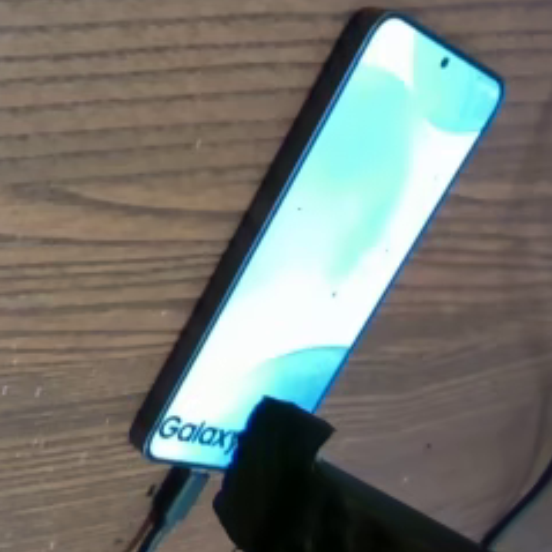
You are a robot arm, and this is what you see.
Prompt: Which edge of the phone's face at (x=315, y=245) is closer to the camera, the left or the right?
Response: The left edge

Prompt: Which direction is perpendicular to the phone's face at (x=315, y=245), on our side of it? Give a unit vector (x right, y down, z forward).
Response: (0.71, 0.41, -0.58)

